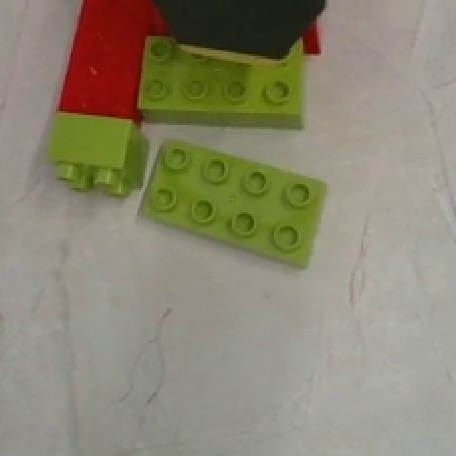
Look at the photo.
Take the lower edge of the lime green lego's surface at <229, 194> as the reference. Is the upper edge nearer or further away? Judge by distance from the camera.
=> further away
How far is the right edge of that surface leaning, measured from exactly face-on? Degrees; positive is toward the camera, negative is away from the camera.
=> 8
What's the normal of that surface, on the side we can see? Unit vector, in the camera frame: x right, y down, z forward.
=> x=-0.13, y=-0.18, z=-0.97
